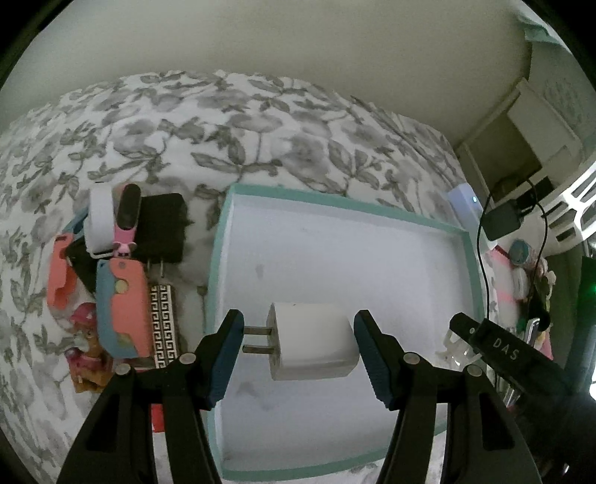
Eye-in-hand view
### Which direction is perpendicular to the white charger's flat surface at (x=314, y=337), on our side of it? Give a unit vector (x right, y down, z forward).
(0.17, -0.69, -0.70)

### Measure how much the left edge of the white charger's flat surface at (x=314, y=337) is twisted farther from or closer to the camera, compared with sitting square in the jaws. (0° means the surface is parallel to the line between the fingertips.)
9° closer to the camera

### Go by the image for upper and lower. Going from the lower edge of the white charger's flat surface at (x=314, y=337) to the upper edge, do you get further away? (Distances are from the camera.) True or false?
True

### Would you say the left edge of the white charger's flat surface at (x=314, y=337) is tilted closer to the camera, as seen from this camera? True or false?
True

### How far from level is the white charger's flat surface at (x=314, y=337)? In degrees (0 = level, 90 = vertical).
21°

